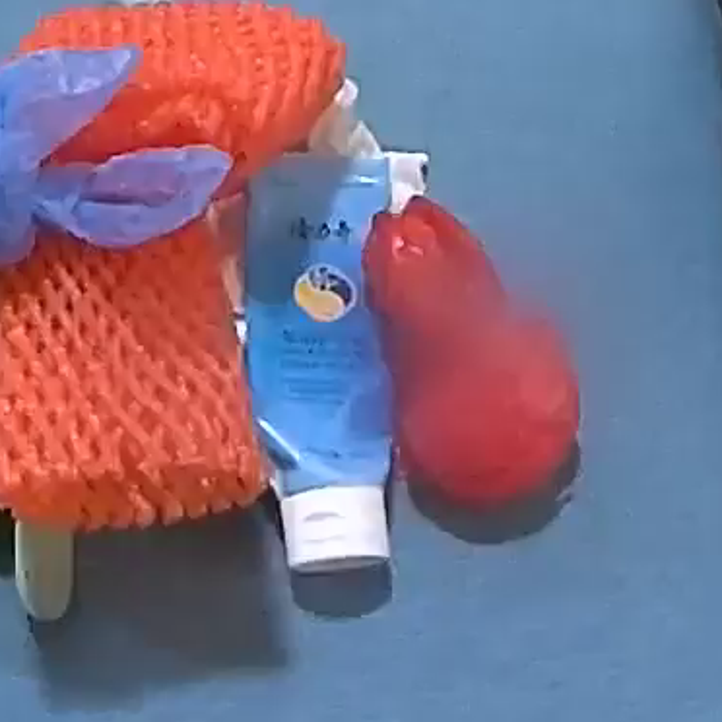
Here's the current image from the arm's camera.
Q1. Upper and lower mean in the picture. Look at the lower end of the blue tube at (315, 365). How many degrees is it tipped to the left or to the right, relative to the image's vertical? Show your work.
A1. Ends: lower (338, 571); upper (294, 156)
Result: to the right by 6°

